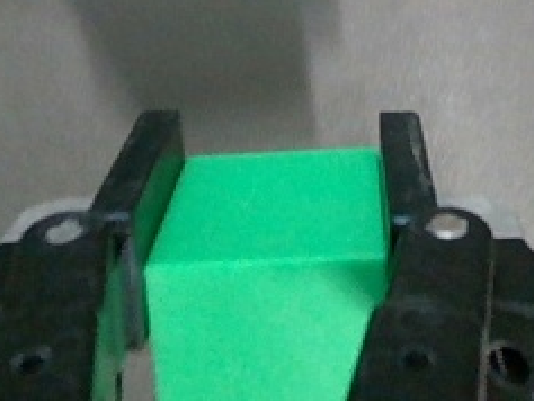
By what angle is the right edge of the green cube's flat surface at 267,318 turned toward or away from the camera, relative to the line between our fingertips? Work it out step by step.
Normal (right, down, forward): (-0.07, 0.49, -0.87)
Line between the fingertips: (1.00, 0.00, -0.08)
Result: 0 degrees
